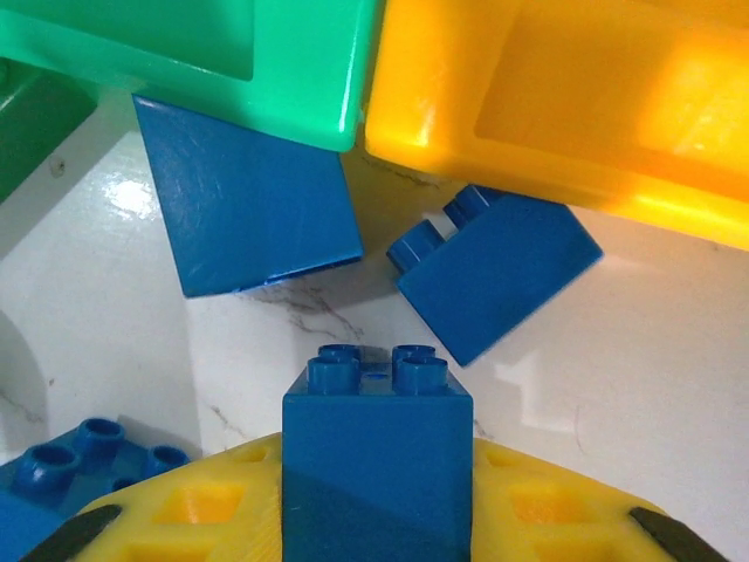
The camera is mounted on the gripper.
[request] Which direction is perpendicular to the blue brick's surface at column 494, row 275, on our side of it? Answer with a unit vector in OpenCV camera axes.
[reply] (-0.01, 0.02, -1.00)
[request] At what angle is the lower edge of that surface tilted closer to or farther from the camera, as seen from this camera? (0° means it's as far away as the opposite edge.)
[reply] 1° farther from the camera.
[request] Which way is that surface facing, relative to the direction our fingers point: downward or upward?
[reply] Upward.
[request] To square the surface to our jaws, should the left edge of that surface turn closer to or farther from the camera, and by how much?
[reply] 0°.
